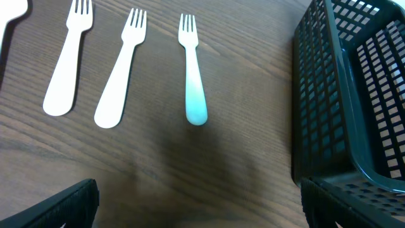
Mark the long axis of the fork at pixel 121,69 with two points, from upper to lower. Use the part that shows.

139,9 and 104,128

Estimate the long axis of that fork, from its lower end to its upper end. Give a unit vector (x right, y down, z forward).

x=0.02, y=-0.86, z=0.51

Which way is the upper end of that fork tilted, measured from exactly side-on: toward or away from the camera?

away

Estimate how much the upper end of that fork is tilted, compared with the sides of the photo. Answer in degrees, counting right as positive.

16

